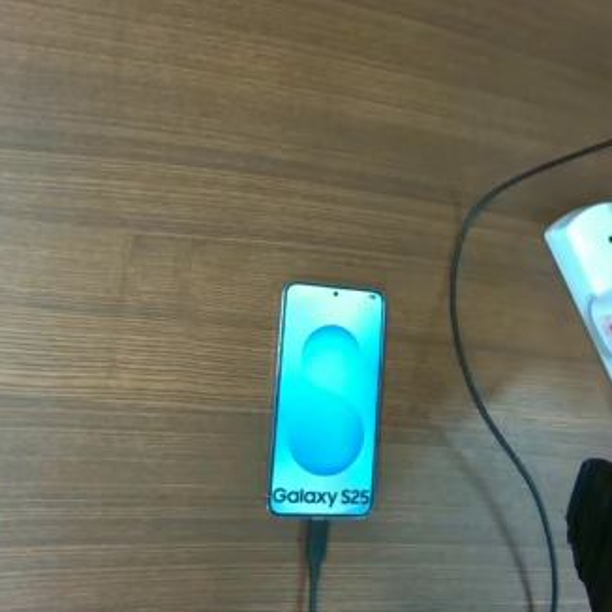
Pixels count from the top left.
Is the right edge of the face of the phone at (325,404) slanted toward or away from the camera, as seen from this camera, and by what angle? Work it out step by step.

Normal (right, down, forward): (0.28, -0.07, -0.96)
Result: 18° away

